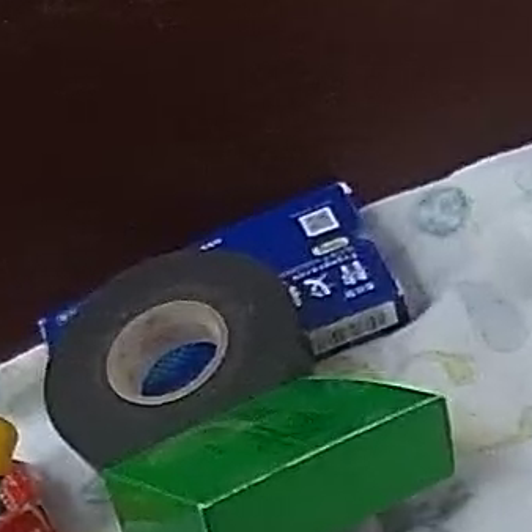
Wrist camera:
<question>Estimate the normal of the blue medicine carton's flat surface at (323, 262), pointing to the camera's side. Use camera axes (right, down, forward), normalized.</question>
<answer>x=-0.26, y=-0.61, z=-0.75</answer>
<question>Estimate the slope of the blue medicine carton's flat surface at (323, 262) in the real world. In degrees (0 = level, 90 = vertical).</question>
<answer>28°</answer>
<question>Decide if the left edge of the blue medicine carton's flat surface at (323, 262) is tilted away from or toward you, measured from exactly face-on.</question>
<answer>away</answer>
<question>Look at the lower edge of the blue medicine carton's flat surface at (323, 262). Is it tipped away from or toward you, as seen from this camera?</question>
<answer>toward</answer>
